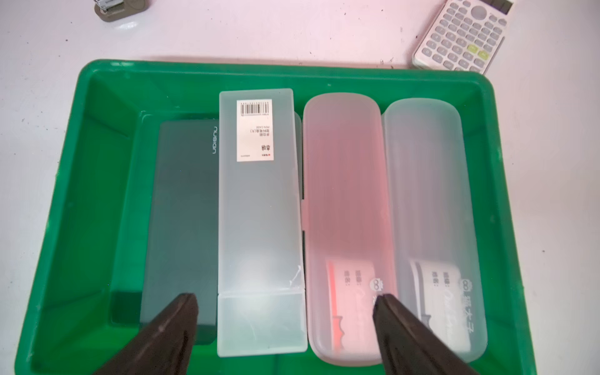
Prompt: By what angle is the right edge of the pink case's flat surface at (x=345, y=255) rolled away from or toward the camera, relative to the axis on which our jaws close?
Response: Away from the camera by 1 degree

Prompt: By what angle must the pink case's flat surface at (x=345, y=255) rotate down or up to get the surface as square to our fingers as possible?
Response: Turn it down by 39 degrees

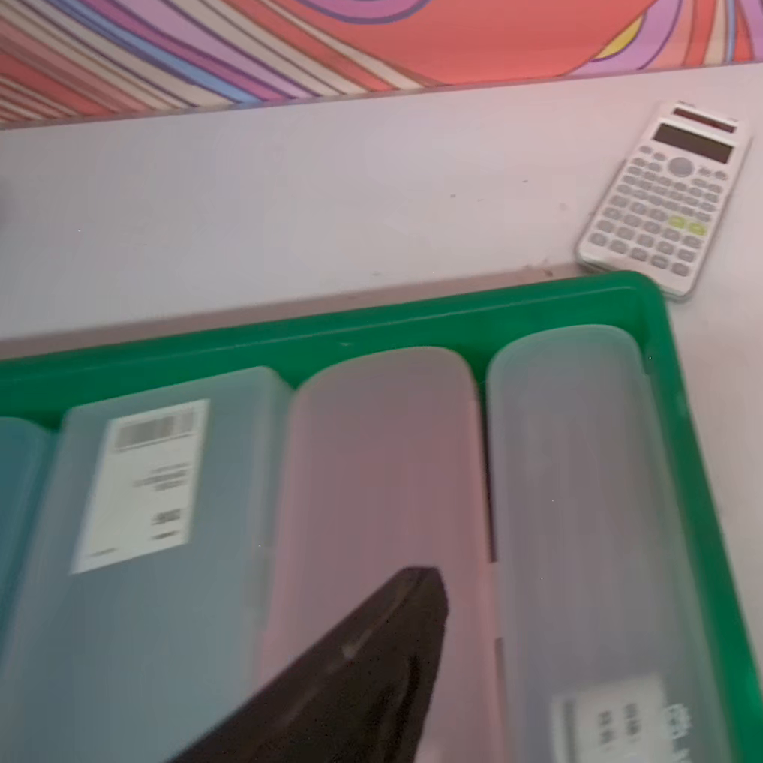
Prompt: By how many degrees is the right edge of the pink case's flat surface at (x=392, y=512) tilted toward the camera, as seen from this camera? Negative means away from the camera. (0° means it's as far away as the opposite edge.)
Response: 23

